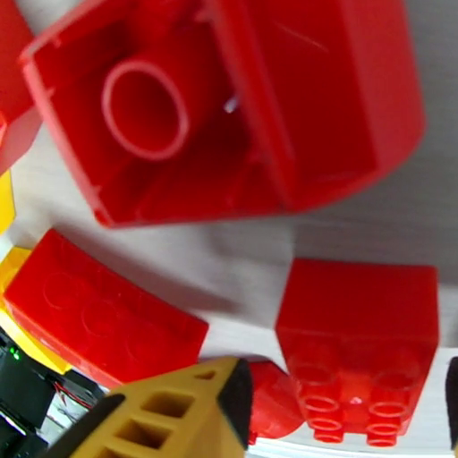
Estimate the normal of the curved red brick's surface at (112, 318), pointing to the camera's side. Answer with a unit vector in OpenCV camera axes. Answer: [0.34, -0.57, -0.75]
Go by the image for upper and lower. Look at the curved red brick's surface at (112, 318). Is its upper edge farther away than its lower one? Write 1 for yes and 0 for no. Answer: 1
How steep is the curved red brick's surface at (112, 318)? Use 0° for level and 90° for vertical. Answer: 90 degrees
